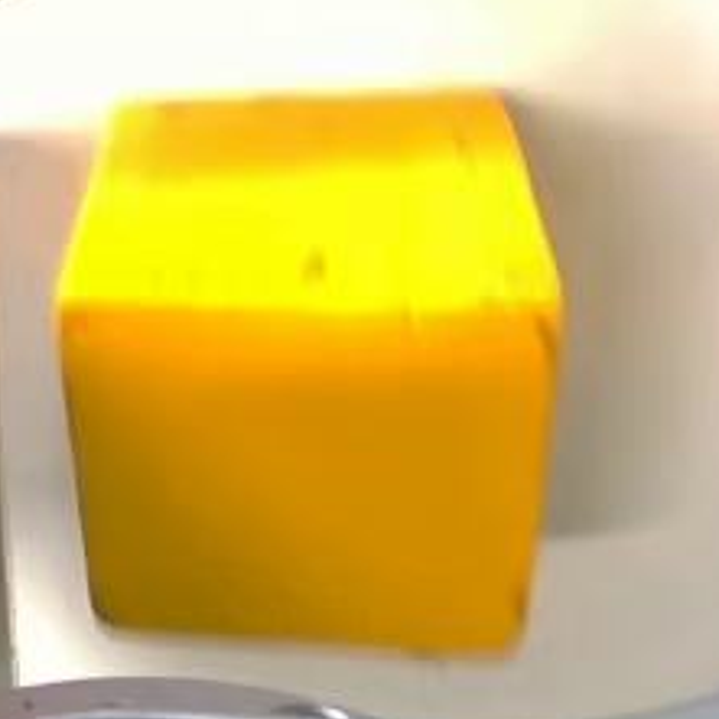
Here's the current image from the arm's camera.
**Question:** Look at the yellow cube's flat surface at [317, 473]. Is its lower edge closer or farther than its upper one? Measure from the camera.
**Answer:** farther

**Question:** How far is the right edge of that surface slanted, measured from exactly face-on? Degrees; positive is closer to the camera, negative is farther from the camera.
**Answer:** 0

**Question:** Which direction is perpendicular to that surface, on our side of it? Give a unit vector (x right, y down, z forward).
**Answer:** (0.04, 0.51, -0.86)

